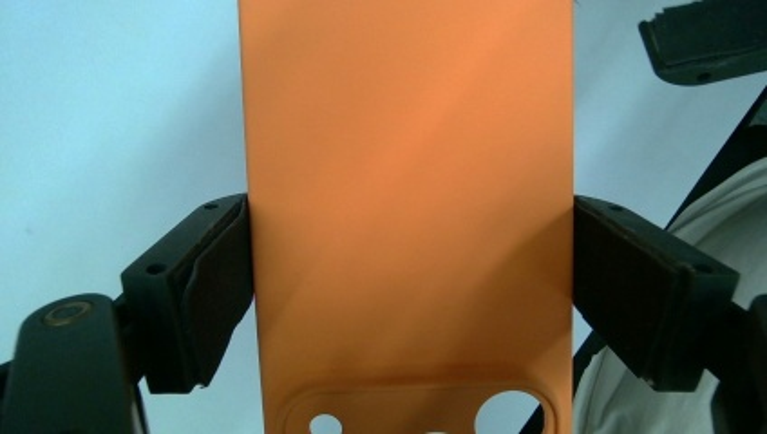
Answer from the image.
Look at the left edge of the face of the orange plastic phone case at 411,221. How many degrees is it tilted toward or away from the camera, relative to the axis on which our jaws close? toward by 2 deg
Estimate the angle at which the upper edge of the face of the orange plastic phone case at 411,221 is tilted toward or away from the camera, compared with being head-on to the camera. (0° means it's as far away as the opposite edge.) toward by 5 deg
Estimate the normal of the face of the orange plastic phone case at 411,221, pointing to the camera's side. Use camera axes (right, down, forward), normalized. (0.03, 0.07, -1.00)
